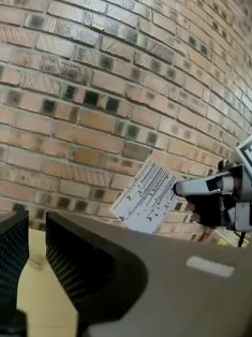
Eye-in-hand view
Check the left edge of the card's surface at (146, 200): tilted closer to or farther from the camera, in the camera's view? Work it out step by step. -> Normal (right, down, forward): [0.09, -0.22, -0.97]
Result: closer to the camera
